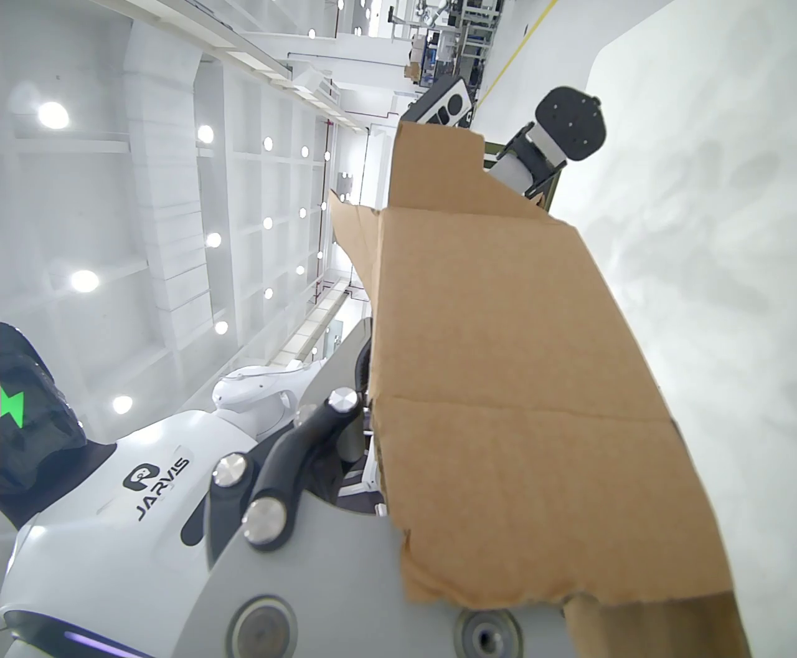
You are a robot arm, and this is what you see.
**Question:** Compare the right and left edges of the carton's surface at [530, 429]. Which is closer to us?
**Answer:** The left edge

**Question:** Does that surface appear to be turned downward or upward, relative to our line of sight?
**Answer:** Upward

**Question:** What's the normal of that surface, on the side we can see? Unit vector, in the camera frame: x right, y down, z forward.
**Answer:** x=0.07, y=-0.59, z=-0.80

